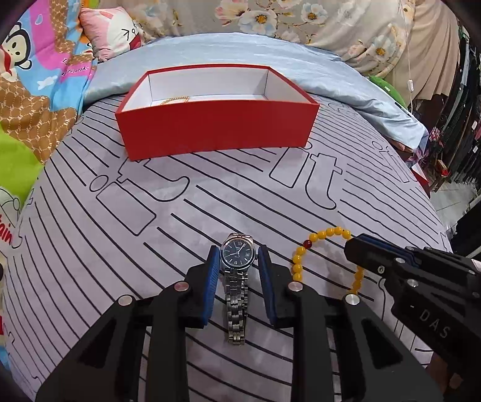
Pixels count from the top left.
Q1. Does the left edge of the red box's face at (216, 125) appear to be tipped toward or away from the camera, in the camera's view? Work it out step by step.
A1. Normal (right, down, forward): x=0.21, y=0.81, z=-0.55
Result: toward

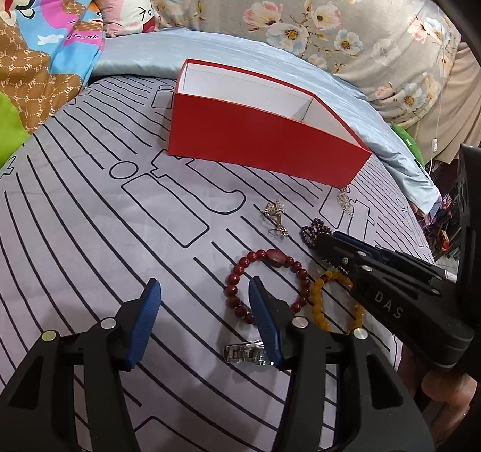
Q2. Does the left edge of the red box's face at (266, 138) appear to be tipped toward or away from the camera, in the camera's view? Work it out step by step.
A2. Normal (right, down, forward): x=0.10, y=0.83, z=-0.55
Result: toward

